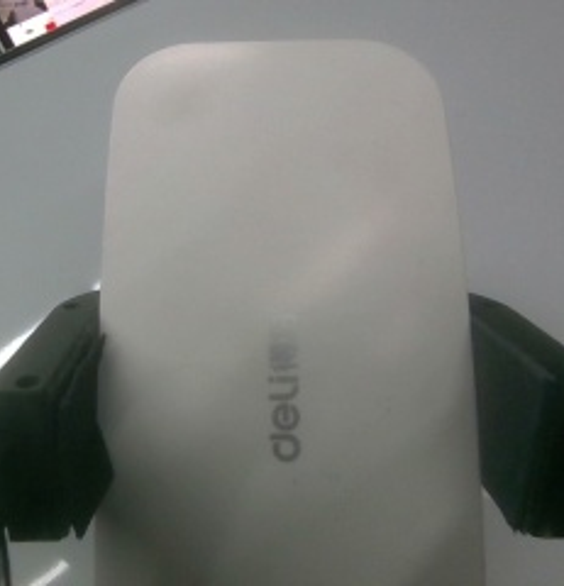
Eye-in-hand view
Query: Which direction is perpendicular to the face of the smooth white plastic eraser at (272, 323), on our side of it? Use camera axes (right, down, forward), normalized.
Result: x=0.06, y=-0.19, z=-0.98
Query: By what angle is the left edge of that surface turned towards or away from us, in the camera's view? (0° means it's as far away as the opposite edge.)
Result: 3° towards us
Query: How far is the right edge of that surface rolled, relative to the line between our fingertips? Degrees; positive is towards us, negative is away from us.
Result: 2
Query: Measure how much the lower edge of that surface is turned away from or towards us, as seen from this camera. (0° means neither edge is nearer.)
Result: 8° towards us
